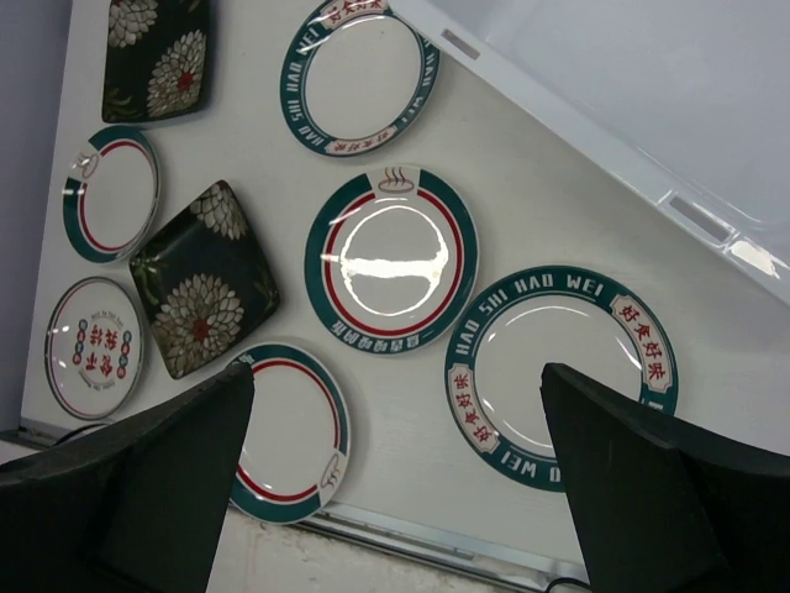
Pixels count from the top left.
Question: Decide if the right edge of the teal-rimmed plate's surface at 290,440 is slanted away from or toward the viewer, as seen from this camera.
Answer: Toward the viewer.

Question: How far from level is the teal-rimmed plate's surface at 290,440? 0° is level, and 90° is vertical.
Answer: 1°.

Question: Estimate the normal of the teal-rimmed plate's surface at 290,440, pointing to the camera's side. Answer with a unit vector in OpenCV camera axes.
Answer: x=-0.40, y=-0.08, z=-0.91

